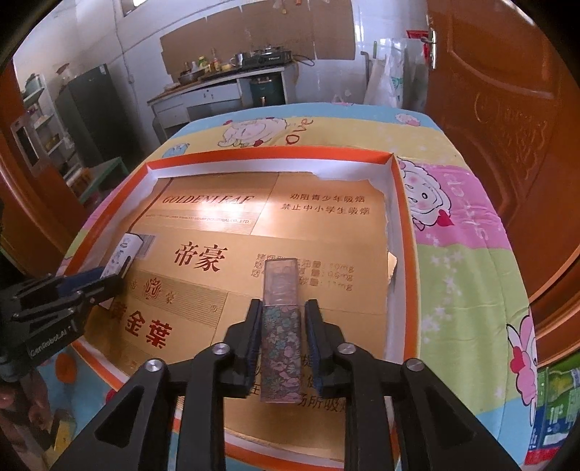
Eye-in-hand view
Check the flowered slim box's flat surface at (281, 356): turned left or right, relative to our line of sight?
left
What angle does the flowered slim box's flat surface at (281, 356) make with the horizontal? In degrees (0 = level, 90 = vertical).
8°
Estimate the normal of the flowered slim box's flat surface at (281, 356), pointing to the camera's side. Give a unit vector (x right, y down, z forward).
(-0.23, -0.58, -0.78)
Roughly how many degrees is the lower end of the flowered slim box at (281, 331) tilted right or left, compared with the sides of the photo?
0°
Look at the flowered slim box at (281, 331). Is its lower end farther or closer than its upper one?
closer
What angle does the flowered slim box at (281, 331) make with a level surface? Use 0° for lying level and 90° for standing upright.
2°
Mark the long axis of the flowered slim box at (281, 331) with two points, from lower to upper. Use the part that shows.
(281, 403) and (281, 258)
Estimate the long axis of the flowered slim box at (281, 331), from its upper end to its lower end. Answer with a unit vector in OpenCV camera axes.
(0.01, 0.78, -0.62)
